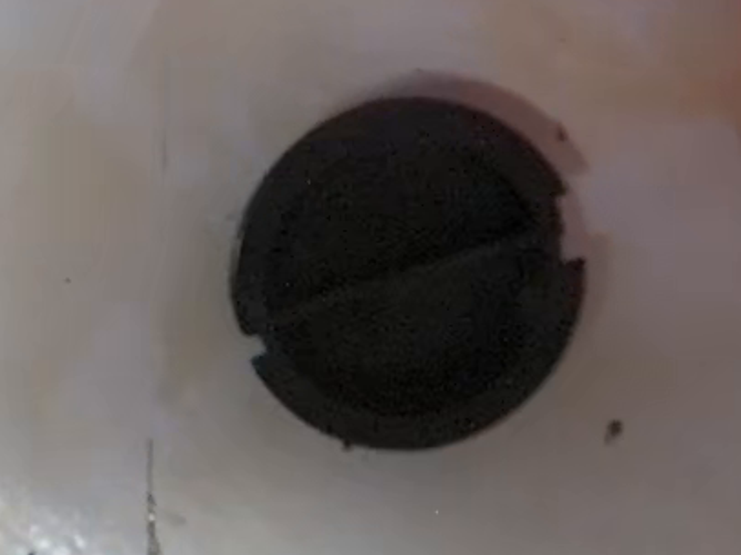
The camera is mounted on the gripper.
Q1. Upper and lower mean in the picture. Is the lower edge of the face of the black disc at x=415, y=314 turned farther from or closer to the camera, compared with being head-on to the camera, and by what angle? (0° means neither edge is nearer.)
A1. Farther by 7°.

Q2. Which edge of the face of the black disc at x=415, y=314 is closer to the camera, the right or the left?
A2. Left.

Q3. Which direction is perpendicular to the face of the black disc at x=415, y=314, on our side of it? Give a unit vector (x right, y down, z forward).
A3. [0.22, 0.09, -0.97]

